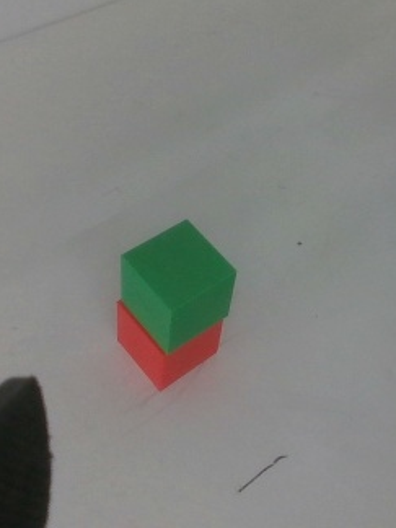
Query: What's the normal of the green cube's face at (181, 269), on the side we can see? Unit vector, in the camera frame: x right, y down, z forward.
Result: [0.09, -0.56, -0.83]
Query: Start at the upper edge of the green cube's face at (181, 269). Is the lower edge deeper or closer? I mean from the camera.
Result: closer
